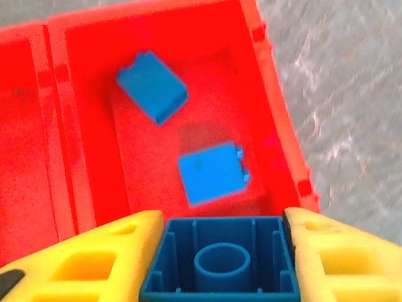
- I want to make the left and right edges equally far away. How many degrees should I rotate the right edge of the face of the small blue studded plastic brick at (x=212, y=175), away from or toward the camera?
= Turn it 2° toward the camera
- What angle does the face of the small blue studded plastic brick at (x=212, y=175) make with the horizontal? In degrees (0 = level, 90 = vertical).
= 3°
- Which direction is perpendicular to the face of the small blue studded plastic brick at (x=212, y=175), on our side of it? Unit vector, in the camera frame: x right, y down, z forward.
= [0.00, -0.01, -1.00]
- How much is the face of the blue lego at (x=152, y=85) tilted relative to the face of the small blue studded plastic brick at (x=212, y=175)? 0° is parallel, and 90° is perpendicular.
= 4°
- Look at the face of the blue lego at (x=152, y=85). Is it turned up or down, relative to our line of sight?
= Up
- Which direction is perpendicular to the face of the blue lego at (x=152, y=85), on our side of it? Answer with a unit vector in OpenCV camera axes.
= [0.02, -0.08, -1.00]
